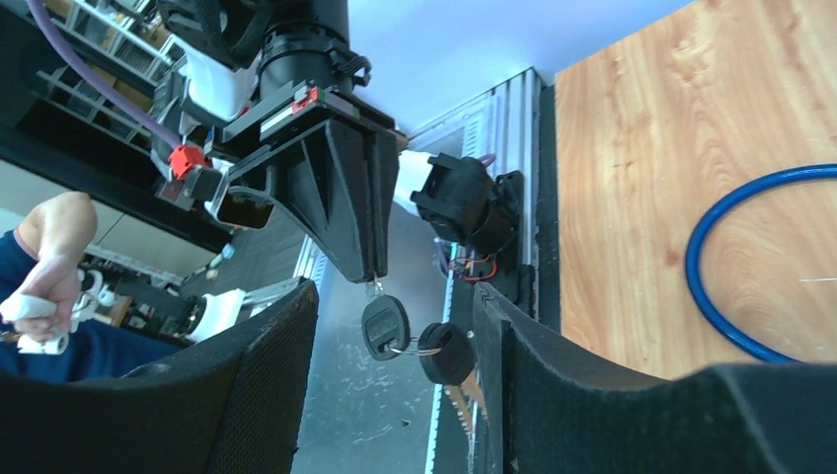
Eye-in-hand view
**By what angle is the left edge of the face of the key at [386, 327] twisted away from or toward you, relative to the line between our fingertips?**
Away by 43°

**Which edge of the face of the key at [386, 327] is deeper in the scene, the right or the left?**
Left

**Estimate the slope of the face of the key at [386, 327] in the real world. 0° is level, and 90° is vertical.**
21°

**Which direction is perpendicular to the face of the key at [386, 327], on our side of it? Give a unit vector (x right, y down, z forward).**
(-0.68, -0.11, -0.73)

